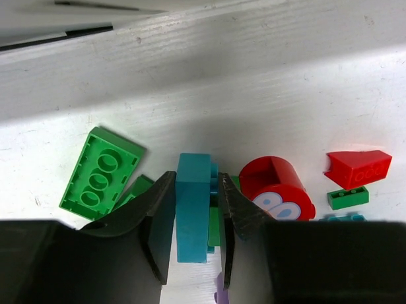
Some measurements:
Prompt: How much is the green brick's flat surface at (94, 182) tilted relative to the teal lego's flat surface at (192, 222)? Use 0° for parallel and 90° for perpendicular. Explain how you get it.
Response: Normal (right, down, forward): (-0.02, 0.45, -0.89)
Other normal: (-0.03, 0.47, -0.88)
Result: 1°

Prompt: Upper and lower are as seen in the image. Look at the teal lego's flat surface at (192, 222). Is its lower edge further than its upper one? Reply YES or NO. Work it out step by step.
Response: Normal (right, down, forward): (-0.03, 0.47, -0.88)
Result: YES

